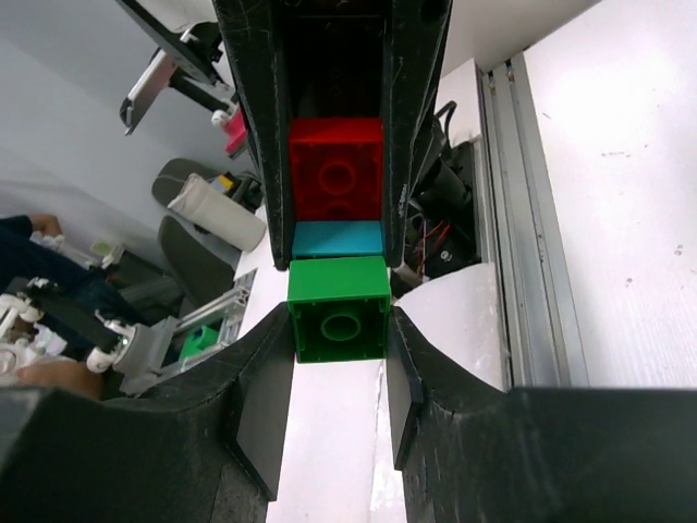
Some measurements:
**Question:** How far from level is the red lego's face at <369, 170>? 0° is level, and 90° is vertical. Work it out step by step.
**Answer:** Normal (right, down, forward): x=0.01, y=0.56, z=-0.83
Up: x=-0.70, y=-0.49, z=-0.52
Result: 81°

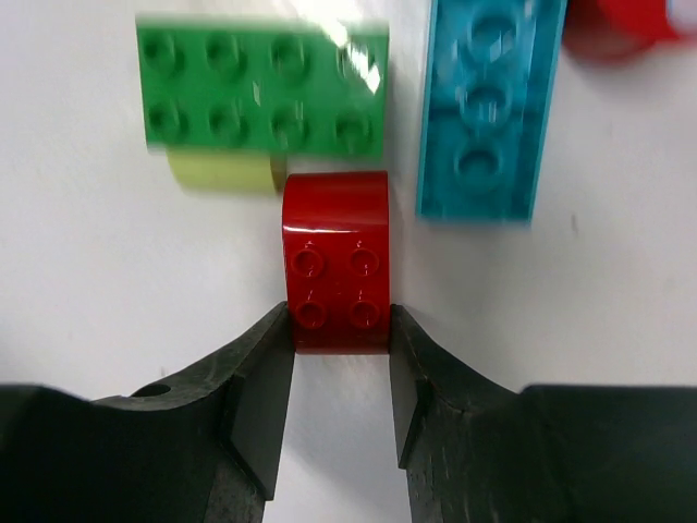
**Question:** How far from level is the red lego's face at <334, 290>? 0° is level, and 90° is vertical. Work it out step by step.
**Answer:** Normal (right, down, forward): x=-0.06, y=0.38, z=-0.92
Up: x=-0.11, y=0.31, z=-0.95
Result: 5°

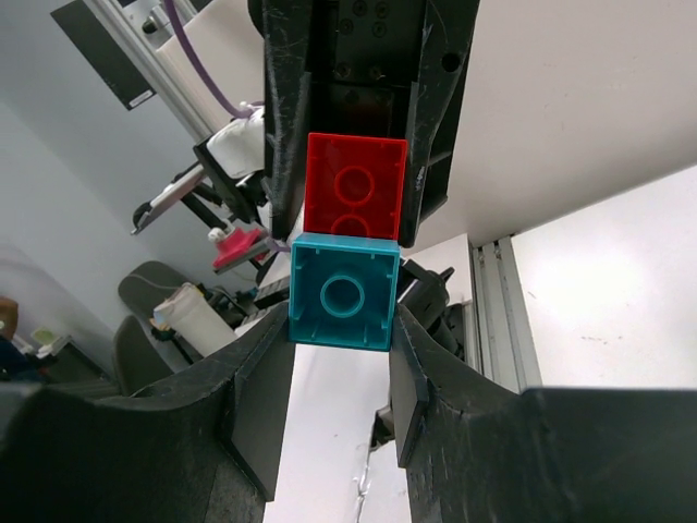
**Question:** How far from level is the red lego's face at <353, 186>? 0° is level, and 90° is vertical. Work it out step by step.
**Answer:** Normal (right, down, forward): x=-0.10, y=0.22, z=-0.97
Up: x=-0.55, y=-0.75, z=-0.38
Result: 75°

